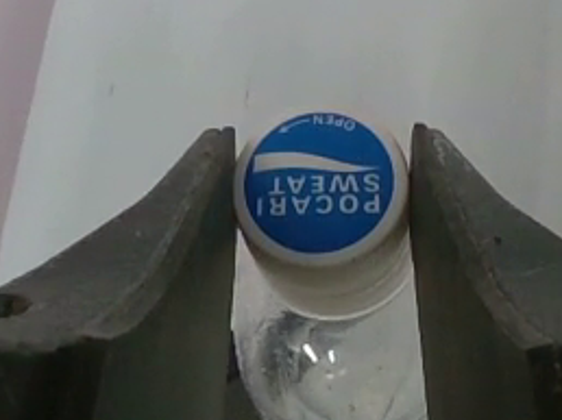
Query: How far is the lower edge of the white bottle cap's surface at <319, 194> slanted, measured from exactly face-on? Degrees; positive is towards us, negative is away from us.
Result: 14
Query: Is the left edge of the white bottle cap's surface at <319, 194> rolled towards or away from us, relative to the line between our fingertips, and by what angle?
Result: Away from us by 4 degrees.
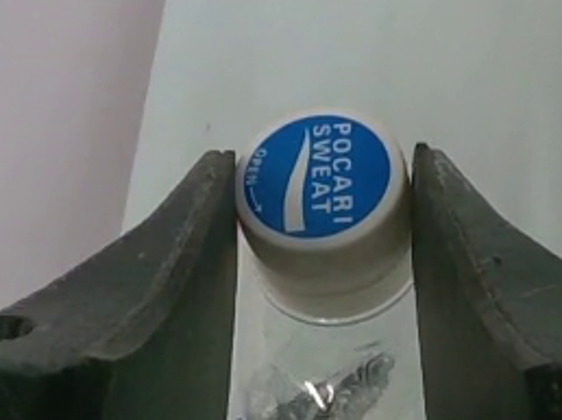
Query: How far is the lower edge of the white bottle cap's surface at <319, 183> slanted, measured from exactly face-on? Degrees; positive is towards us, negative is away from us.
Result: 31
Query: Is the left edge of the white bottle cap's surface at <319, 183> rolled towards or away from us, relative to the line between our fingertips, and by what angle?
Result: Away from us by 5 degrees.
